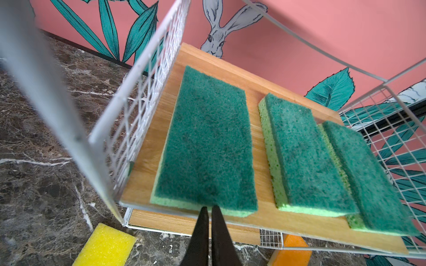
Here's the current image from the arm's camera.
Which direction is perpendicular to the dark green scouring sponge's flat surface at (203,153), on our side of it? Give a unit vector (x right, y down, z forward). [0.33, -0.54, -0.78]
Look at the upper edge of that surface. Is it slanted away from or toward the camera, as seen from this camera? Away.
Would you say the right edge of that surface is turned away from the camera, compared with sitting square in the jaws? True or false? True.
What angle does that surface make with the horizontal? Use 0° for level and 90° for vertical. 5°.
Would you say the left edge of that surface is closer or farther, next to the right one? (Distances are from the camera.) Closer.
